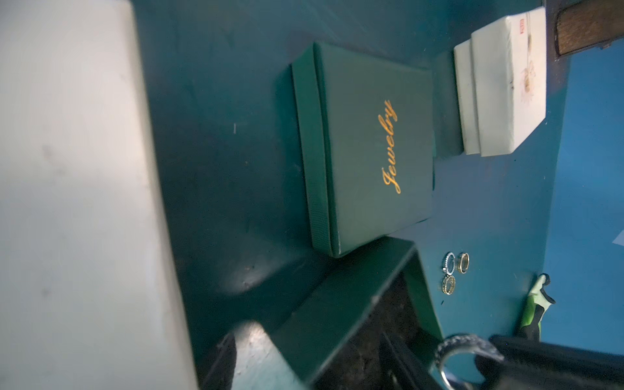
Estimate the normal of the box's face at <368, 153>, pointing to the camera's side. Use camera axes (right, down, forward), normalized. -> [0.57, 0.06, -0.82]
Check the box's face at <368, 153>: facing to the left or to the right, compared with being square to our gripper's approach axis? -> To the right
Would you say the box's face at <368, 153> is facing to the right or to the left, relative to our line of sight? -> To the right
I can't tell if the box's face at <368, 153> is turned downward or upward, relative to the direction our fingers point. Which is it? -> Upward
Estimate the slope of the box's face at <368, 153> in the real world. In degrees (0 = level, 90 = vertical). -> 1°
